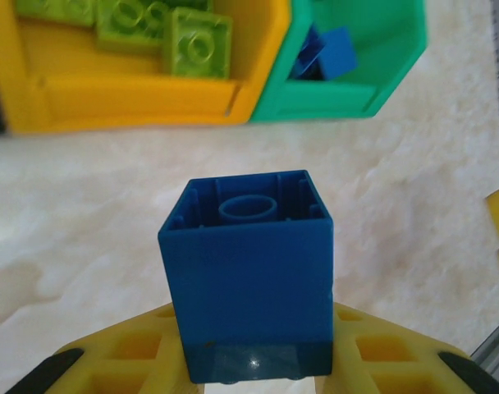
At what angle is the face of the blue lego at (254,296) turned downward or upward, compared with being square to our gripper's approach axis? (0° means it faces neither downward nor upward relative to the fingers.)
6 deg up
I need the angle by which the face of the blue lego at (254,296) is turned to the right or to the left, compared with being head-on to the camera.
1 deg right
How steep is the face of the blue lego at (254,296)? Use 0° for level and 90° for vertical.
36 deg
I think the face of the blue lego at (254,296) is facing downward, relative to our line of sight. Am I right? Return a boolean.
True
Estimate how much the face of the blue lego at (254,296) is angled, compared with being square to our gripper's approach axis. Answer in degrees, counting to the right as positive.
1
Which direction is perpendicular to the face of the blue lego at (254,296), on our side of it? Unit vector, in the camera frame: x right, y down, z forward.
[-0.01, 0.33, -0.94]
